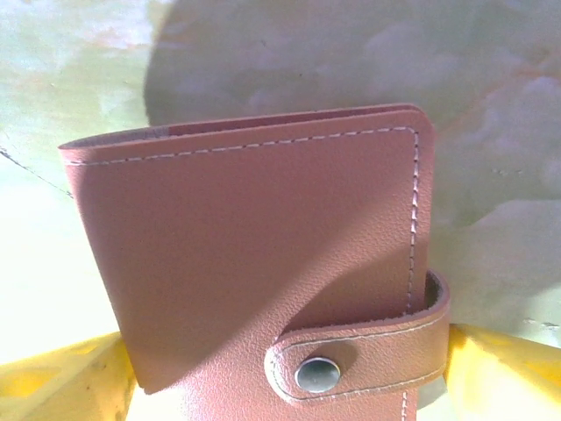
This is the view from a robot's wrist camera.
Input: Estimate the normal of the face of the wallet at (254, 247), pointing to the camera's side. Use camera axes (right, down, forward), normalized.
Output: x=0.03, y=0.37, z=-0.93
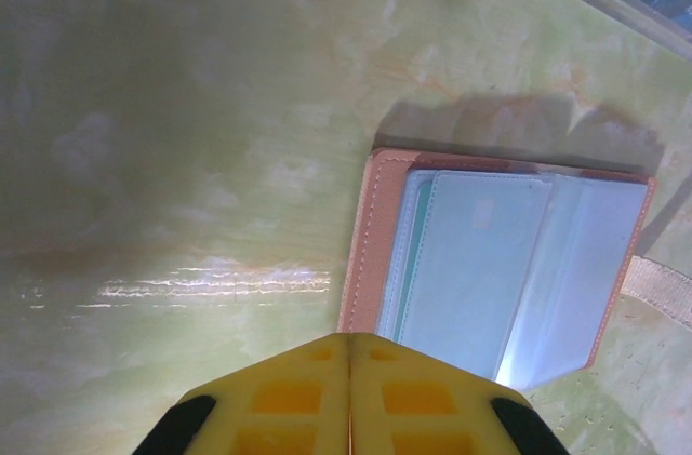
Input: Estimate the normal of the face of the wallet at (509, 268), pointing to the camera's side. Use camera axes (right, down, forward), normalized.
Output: x=0.45, y=0.35, z=-0.82
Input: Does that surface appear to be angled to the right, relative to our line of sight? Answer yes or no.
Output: Yes.
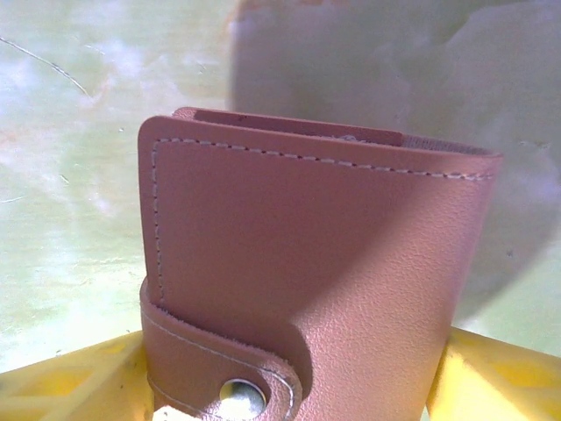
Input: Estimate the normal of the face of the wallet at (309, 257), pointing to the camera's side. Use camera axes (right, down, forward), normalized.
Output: x=-0.19, y=0.29, z=-0.94
